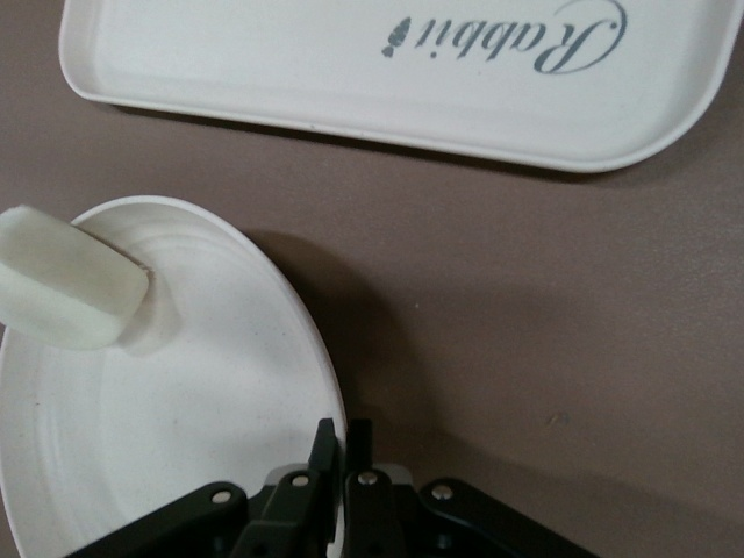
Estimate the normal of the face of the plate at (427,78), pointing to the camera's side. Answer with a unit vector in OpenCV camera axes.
x=-0.38, y=-0.04, z=-0.92
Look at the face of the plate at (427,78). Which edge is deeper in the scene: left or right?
the left edge
